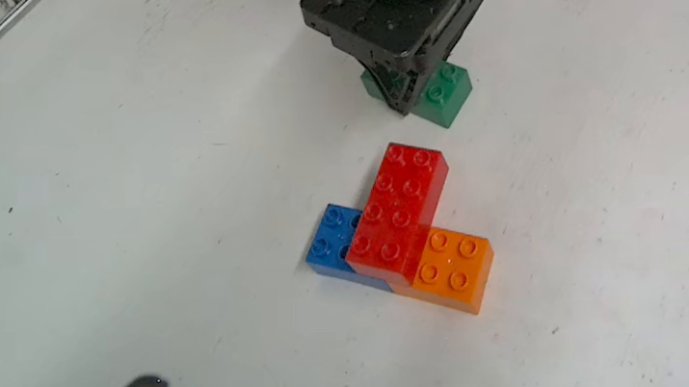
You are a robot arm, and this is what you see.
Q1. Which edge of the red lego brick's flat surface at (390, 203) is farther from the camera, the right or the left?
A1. left

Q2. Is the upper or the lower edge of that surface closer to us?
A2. lower

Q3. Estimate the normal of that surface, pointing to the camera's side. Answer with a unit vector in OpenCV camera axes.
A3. (-0.31, -0.39, -0.87)

